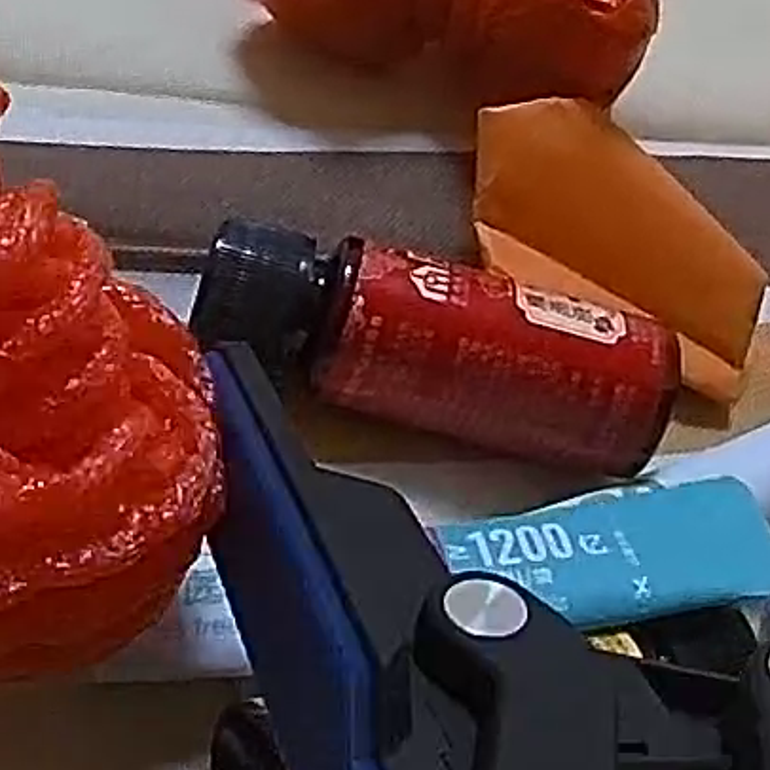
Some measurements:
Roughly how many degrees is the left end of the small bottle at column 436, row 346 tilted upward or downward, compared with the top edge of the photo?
18° up

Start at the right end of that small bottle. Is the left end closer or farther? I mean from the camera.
Closer

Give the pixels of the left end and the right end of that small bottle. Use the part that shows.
column 203, row 267 and column 666, row 421

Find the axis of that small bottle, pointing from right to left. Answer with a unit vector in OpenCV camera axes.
[-0.94, -0.32, -0.12]

